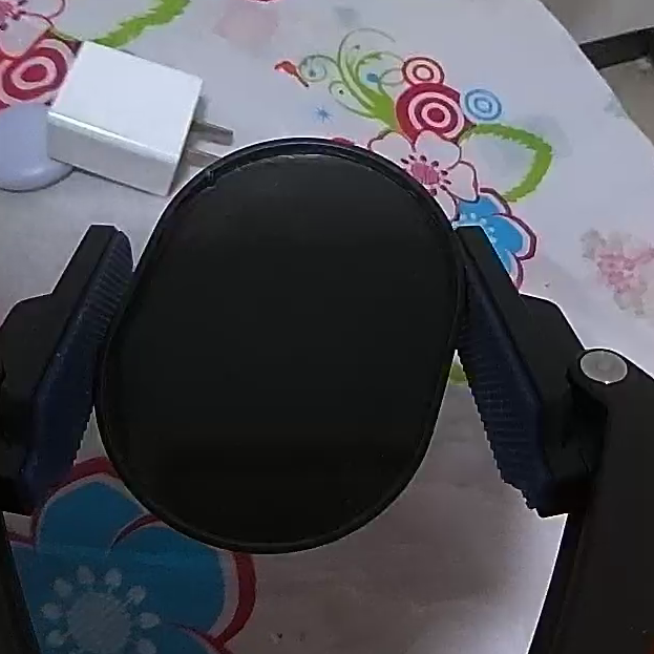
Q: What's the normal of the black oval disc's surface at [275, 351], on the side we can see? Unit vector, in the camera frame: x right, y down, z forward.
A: (0.01, -0.25, -0.97)
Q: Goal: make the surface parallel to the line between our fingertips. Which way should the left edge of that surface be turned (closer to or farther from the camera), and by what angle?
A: turn it 3° closer to the camera
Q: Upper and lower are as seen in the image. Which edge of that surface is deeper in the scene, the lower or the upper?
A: upper
